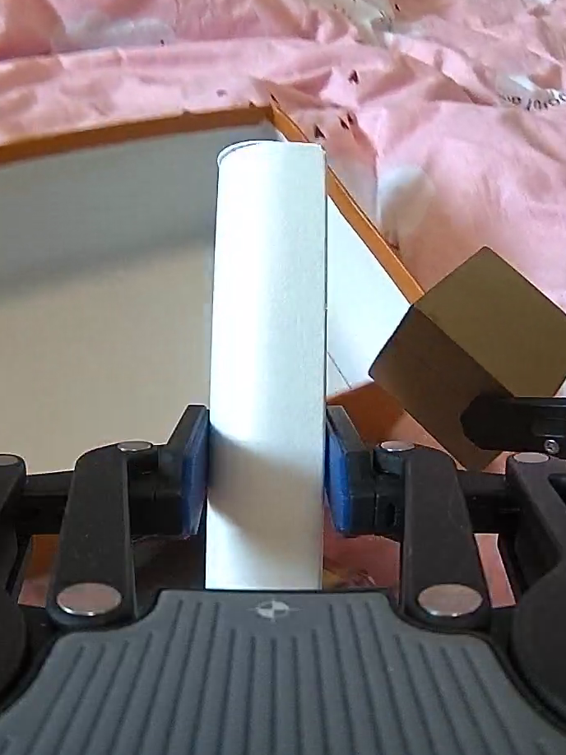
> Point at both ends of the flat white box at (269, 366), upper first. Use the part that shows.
(275, 141) and (264, 590)
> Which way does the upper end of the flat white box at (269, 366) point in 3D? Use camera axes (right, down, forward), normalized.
(0.02, -0.99, 0.16)
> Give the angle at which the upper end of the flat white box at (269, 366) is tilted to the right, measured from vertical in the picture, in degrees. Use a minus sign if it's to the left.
1
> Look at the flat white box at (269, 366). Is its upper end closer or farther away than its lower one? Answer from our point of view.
farther away
